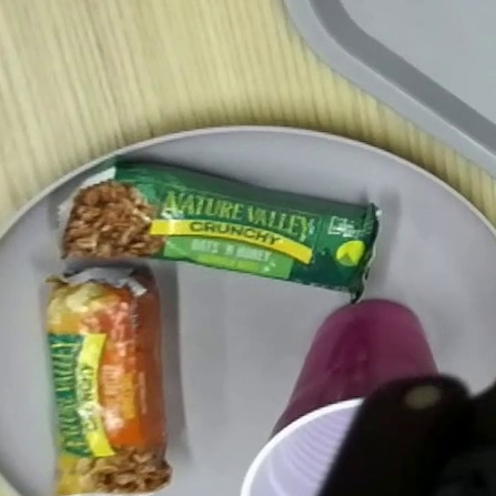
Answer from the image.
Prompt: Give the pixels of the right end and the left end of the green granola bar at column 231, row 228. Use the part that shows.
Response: column 372, row 255 and column 66, row 196

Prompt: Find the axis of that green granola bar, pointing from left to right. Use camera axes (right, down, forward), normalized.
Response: (0.97, 0.22, -0.10)

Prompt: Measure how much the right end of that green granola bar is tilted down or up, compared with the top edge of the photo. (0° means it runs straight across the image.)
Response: 11 deg down

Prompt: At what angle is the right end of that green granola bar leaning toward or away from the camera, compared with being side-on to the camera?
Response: 7 deg toward

